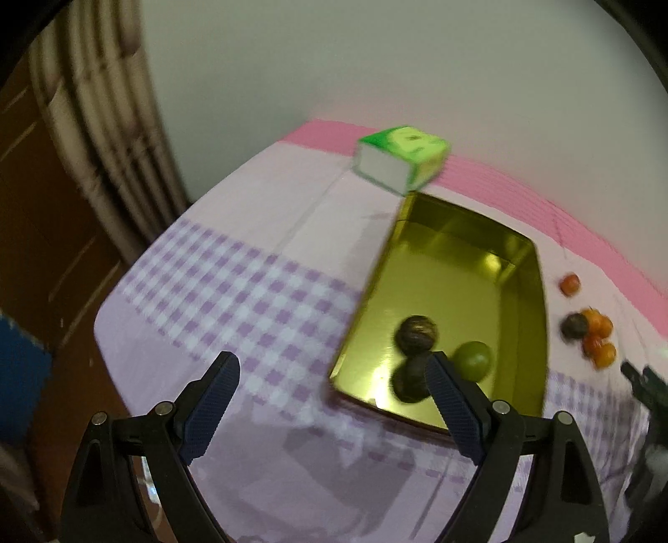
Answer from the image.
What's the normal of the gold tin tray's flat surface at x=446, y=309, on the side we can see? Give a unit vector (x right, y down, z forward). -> (0.03, -0.59, -0.80)
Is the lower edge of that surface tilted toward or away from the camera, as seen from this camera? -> Toward the camera.
